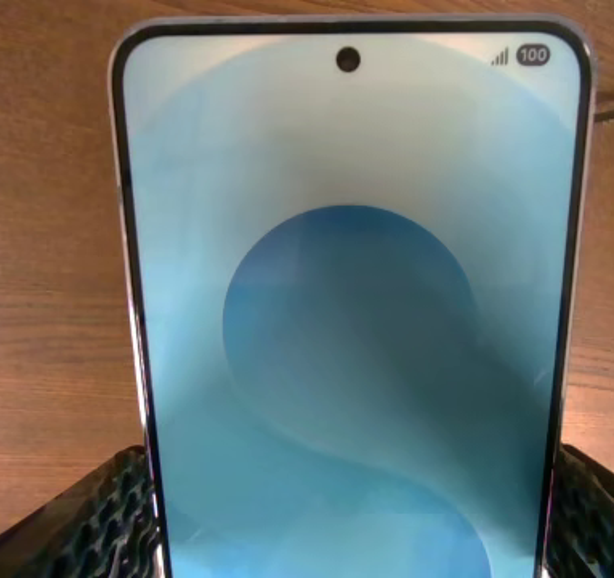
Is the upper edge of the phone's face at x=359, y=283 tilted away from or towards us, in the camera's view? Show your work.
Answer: Normal (right, down, forward): [-0.06, 0.24, -0.97]
Result: Towards
